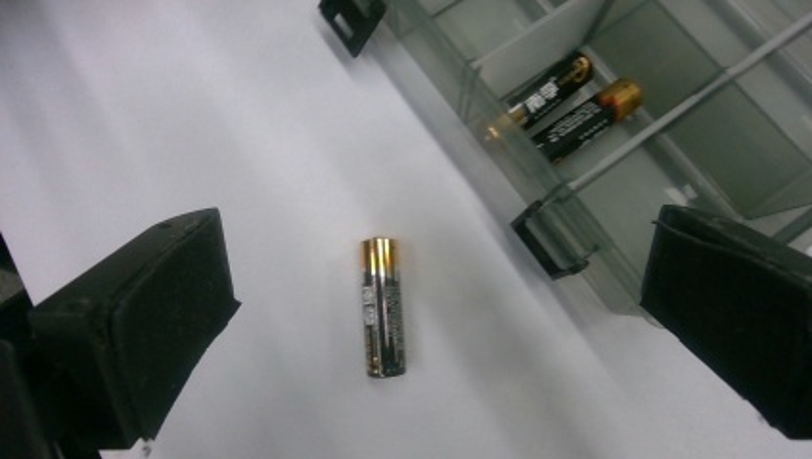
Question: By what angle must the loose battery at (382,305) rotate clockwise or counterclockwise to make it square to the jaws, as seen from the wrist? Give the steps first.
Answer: Ends: upper (379,237); lower (386,376)
Axis, lower to upper (right, down, forward): (-0.06, -0.99, 0.16)
Fingers: (-0.01, -0.31, 0.95)
Result: Turn it clockwise by 4°

